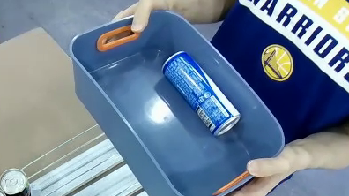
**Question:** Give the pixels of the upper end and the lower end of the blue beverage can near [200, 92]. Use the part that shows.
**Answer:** [169, 57] and [230, 128]

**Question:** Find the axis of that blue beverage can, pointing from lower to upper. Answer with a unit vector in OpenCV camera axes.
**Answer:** (-0.60, -0.72, 0.34)

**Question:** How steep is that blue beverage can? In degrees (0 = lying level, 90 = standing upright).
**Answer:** 2 degrees.

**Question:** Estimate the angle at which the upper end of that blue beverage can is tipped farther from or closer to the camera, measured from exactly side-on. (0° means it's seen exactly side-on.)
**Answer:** Farther by 18 degrees.

